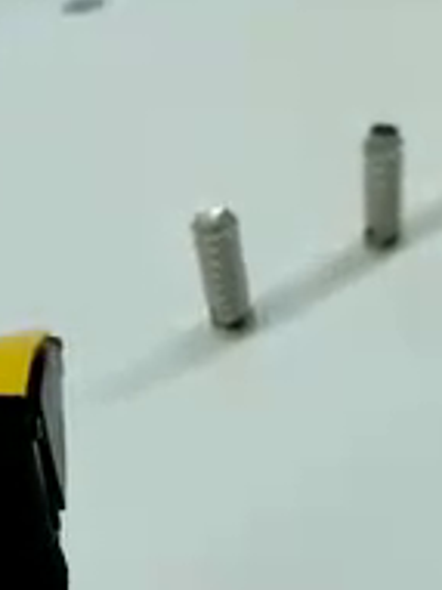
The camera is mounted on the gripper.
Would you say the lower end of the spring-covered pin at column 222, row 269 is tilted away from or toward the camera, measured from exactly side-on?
Away from the camera.

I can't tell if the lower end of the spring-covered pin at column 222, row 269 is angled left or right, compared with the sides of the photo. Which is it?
Right.

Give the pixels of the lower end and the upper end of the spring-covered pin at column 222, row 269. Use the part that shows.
column 233, row 330 and column 211, row 208

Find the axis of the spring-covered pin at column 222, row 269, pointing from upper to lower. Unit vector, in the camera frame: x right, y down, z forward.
[0.12, 0.67, 0.73]

